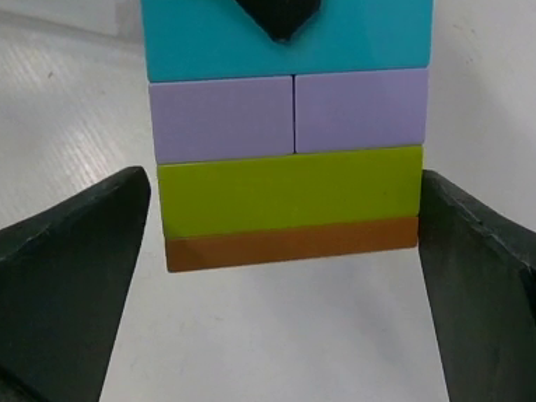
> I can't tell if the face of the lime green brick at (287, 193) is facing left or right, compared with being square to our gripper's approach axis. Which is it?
right
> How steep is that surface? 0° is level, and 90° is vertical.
30 deg
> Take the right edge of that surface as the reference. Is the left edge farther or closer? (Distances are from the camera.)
closer
